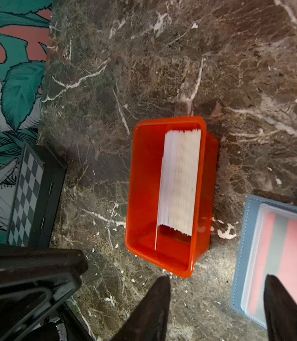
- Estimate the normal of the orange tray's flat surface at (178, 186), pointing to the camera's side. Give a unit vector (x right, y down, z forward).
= x=-0.82, y=-0.04, z=-0.58
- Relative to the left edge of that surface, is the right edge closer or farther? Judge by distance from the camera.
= closer
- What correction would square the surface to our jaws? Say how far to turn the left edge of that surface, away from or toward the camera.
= turn it 36 deg toward the camera
